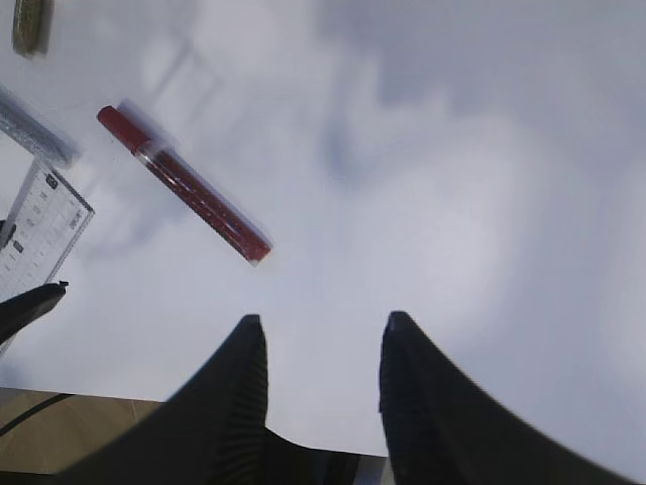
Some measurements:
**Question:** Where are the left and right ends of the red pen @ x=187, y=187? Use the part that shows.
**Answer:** x=102, y=108 and x=263, y=257

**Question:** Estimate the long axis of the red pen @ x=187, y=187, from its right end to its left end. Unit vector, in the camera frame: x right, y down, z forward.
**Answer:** (-0.74, -0.67, 0.06)

